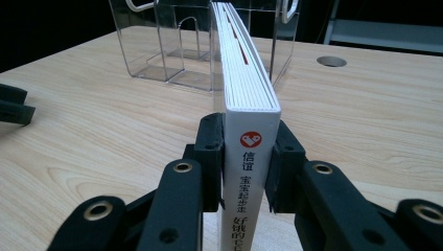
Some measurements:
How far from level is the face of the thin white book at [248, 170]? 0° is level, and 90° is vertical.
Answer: 83°
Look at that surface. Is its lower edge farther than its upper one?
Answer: yes
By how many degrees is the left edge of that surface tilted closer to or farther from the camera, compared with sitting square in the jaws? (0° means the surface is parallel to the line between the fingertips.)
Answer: closer to the camera by 2°
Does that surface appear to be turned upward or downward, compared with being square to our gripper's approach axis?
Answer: downward
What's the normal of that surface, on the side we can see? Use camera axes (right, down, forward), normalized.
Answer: x=0.04, y=0.52, z=-0.85
